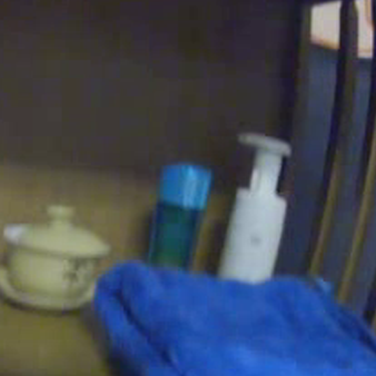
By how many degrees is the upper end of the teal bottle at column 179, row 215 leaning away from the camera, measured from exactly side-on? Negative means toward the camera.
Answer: -11
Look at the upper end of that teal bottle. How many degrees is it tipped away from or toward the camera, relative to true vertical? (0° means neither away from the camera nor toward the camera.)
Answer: 2° toward.
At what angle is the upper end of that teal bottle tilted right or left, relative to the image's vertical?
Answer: 12° right.
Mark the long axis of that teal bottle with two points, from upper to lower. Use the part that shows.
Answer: column 189, row 163 and column 167, row 267
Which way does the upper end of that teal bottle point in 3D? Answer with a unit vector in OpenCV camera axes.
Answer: x=0.20, y=-0.97, z=-0.13
